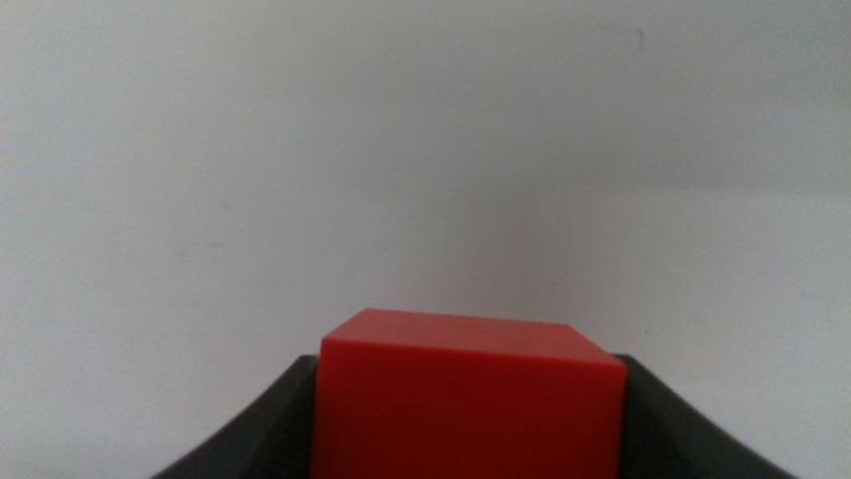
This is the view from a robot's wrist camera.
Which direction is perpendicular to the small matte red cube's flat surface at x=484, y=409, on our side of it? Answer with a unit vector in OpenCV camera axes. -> [0.03, -0.12, -0.99]
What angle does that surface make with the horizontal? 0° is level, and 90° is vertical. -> 4°
